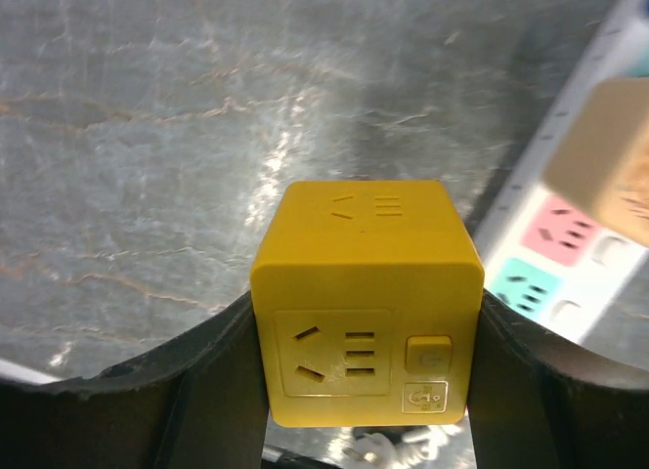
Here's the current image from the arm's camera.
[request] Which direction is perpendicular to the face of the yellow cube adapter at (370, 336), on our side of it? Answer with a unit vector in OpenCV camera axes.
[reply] [-0.09, 0.42, -0.90]
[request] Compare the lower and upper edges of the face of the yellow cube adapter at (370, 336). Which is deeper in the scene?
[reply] the lower edge
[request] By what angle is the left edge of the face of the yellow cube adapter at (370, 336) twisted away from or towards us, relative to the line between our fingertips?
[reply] towards us by 1°
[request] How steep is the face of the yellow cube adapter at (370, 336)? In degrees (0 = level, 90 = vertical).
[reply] 4°
